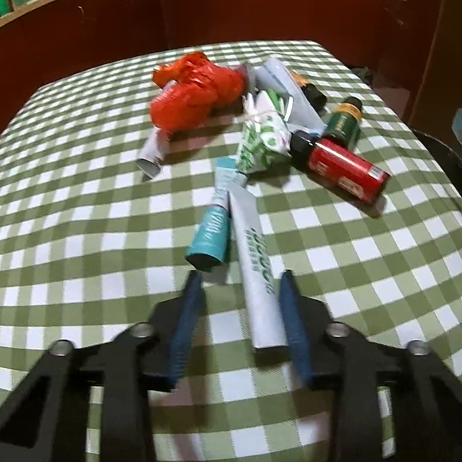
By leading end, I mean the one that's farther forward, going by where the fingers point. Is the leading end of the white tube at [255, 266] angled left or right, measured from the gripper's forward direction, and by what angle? left by 9°
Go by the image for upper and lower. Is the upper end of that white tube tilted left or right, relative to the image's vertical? left
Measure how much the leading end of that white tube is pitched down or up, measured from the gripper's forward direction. up by 31°
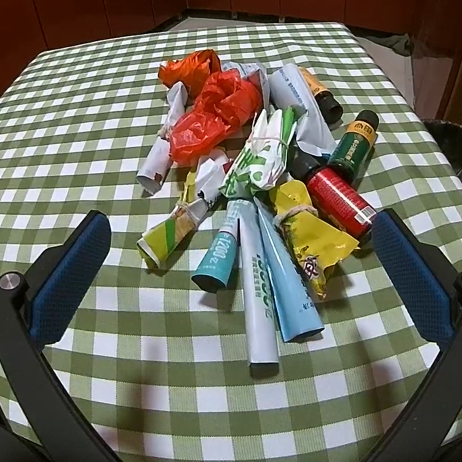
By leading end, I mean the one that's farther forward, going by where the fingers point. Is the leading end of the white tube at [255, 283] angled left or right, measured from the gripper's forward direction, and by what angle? left by 4°
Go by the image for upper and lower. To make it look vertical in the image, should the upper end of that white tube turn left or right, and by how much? turn it right by 6°
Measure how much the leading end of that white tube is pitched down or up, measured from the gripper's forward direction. up by 22°
